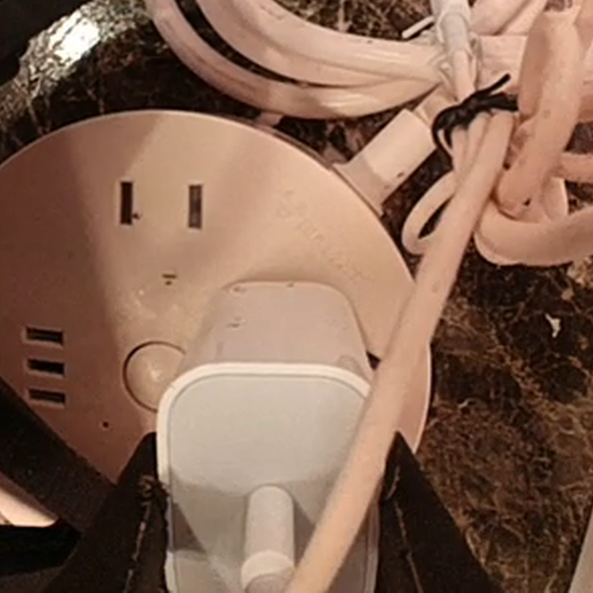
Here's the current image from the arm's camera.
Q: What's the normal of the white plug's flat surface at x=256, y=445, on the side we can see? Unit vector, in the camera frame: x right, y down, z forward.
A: x=0.04, y=0.12, z=-0.99
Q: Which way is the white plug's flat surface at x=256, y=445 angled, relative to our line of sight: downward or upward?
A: downward
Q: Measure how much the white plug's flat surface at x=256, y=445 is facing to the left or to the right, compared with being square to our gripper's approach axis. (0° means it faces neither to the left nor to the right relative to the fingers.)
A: 1 degree to the right
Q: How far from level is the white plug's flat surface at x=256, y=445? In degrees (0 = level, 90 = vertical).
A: 3 degrees
